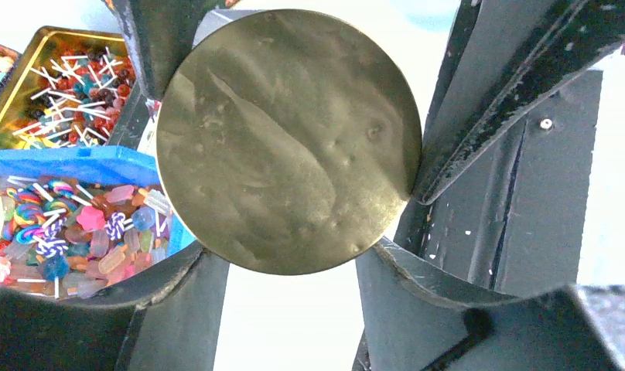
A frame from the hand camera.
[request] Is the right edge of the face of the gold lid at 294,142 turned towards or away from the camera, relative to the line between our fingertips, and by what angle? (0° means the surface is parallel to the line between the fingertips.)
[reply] away from the camera by 1°
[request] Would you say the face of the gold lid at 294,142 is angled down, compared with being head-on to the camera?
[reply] nope
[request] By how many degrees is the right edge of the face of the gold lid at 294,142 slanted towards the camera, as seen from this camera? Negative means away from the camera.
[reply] 0
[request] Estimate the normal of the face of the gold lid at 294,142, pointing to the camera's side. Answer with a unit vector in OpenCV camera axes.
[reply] [0.06, -0.08, -0.99]
